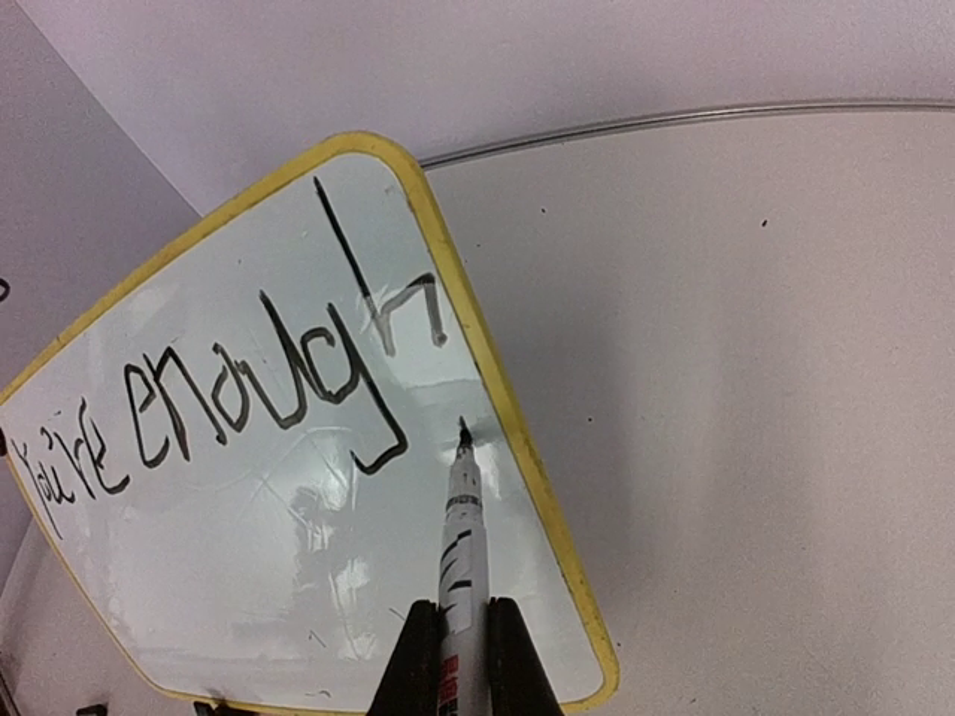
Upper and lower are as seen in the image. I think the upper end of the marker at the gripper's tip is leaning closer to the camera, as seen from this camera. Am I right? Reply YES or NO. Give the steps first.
Ends: upper (x=464, y=418); lower (x=461, y=715)
Axis, lower to upper (right, down, forward): [-0.02, -0.39, 0.92]
Result: NO

